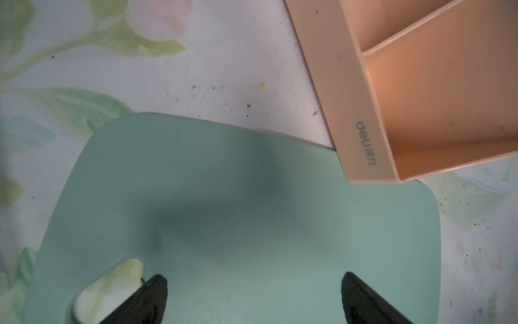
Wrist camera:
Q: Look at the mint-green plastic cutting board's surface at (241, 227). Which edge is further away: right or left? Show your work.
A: Normal (right, down, forward): (0.32, -0.06, -0.95)
Result: Right
